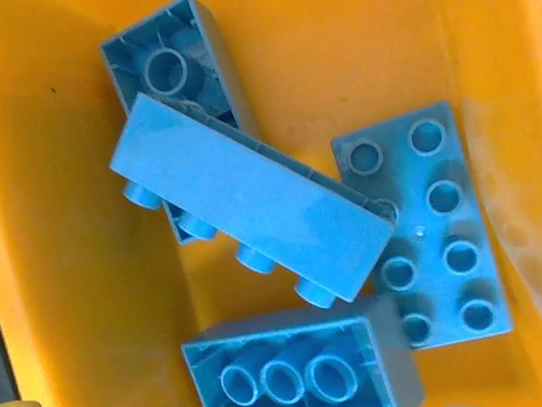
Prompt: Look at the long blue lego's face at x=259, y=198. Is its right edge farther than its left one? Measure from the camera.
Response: No.

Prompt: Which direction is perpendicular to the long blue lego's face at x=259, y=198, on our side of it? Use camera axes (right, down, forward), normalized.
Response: [-0.21, 0.11, -0.97]

